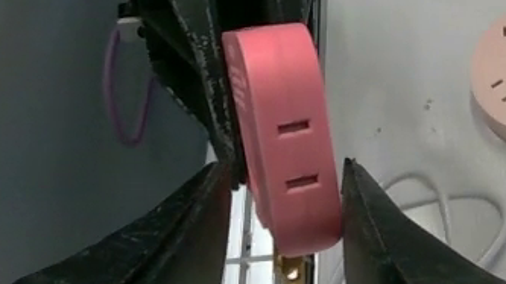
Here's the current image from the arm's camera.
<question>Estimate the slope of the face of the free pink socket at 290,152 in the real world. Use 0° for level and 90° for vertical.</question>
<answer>52 deg</answer>
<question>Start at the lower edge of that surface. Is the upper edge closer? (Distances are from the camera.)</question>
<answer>yes</answer>
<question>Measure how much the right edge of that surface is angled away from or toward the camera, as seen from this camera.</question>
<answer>away from the camera by 10 deg</answer>
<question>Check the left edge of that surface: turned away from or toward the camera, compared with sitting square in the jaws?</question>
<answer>toward the camera</answer>
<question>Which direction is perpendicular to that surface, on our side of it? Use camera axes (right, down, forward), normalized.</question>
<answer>(0.10, 0.22, -0.97)</answer>
